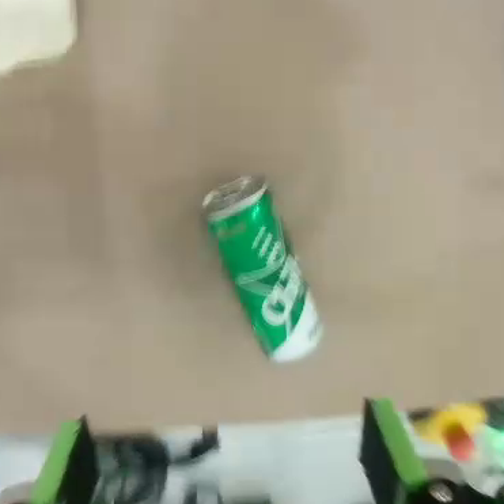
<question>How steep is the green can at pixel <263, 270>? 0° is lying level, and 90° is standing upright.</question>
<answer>1°</answer>
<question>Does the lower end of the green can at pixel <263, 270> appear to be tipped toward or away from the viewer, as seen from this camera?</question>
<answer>away</answer>
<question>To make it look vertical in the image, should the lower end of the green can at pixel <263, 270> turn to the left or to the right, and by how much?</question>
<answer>turn it left by 23°</answer>
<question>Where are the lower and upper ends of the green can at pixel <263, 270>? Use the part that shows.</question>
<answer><300, 357> and <225, 183></answer>
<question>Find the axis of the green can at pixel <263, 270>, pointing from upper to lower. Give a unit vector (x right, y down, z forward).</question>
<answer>[0.36, 0.83, 0.42]</answer>
